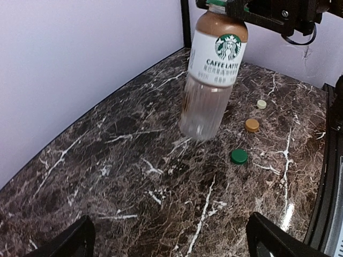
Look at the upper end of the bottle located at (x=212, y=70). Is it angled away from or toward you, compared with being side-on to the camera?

toward

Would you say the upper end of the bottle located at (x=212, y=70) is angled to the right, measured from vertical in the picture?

yep

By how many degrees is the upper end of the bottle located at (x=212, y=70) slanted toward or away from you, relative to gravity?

5 degrees away

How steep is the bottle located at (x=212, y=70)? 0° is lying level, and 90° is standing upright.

80 degrees

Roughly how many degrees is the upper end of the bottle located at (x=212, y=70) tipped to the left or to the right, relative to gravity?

9 degrees right

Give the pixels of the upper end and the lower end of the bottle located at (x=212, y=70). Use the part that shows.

(x=225, y=0) and (x=197, y=139)

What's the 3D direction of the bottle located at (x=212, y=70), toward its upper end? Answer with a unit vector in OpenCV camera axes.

x=0.07, y=-0.73, z=-0.68

